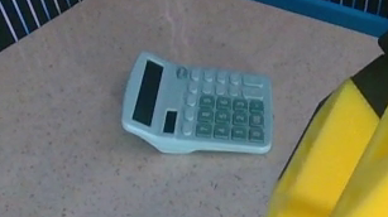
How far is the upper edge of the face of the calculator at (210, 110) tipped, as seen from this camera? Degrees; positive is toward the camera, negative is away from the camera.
-49
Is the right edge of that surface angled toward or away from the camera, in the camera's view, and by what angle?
4 deg away from the camera
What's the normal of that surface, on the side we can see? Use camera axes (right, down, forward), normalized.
(0.03, -0.76, -0.65)
